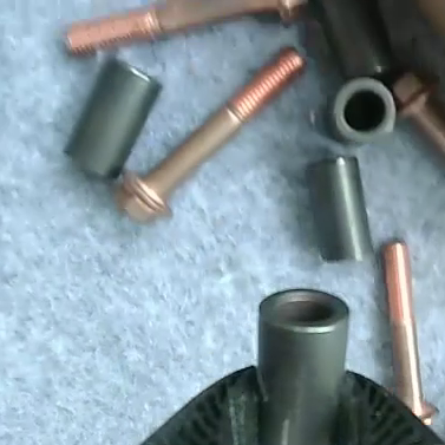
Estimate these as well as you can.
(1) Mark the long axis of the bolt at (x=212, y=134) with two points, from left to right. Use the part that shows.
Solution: (x=126, y=214) and (x=300, y=54)
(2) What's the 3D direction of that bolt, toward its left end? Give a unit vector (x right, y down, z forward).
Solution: [-0.73, 0.68, 0.11]
